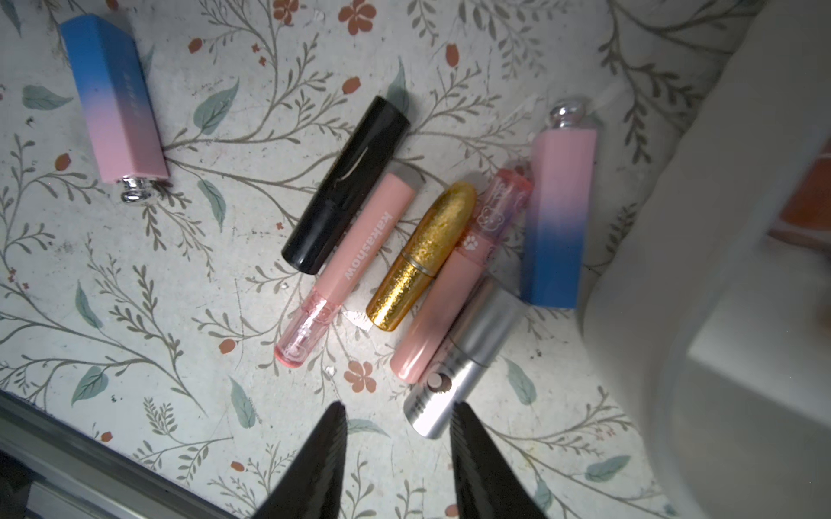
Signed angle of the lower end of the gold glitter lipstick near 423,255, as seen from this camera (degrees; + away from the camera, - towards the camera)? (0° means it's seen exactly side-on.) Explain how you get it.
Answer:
Ends: lower 377,326; upper 470,184
Axis, upper to lower (right, down, forward): x=-0.57, y=0.81, z=0.17
Result: 9
